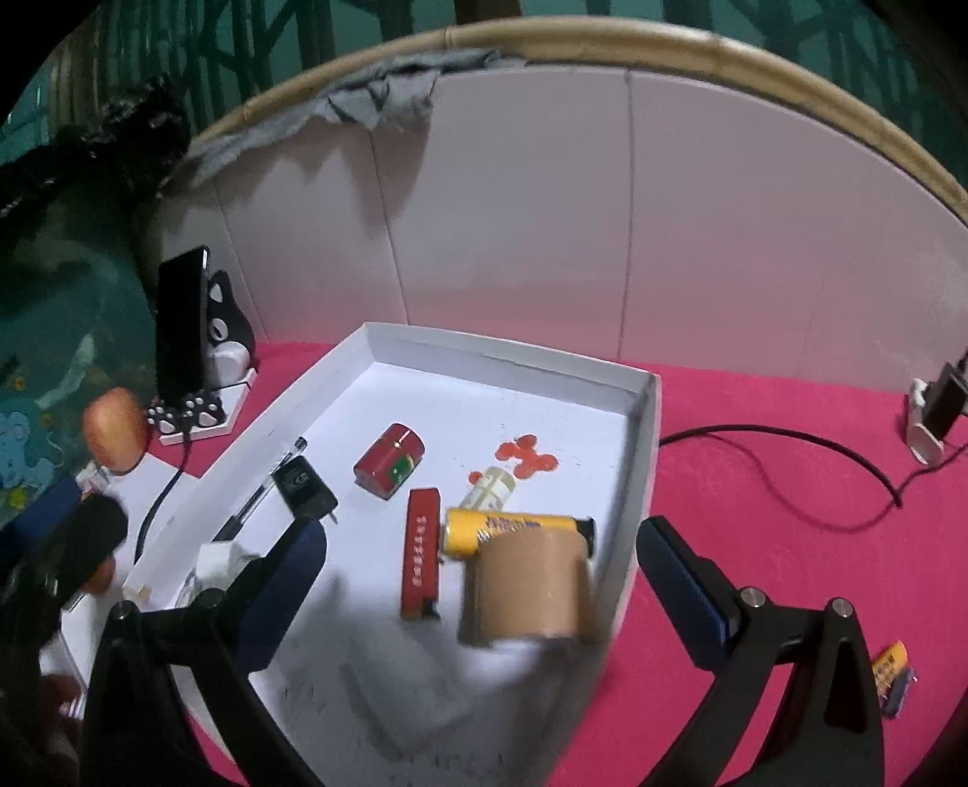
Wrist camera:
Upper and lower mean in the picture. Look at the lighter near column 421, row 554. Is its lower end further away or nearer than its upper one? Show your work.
Ends: lower column 420, row 620; upper column 423, row 487
Axis, upper to lower (right, down, forward): [0.06, 0.66, -0.75]
Result: nearer

